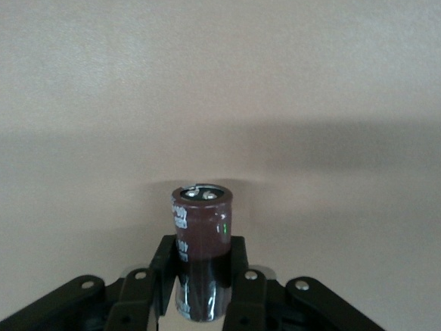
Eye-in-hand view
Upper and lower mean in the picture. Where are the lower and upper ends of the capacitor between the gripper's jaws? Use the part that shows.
(204, 321) and (200, 184)
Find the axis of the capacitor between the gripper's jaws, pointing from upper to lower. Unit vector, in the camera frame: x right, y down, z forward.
(0.01, 0.97, 0.24)
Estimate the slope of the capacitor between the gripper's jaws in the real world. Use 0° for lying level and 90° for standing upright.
1°
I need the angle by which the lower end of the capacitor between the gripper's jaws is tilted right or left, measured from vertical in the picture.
2° right
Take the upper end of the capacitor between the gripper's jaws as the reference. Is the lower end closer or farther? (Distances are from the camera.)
Farther
